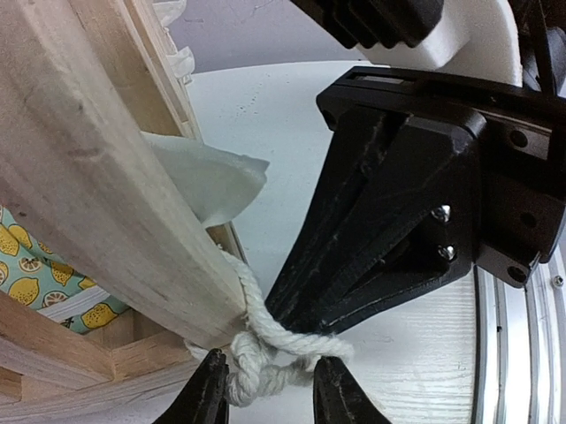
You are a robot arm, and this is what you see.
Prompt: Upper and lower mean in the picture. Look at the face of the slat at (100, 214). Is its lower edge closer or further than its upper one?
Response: Further

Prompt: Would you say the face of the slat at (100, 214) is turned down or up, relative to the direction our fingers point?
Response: Down

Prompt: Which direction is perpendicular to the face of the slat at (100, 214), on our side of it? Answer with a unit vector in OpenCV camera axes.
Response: x=0.40, y=0.67, z=-0.62

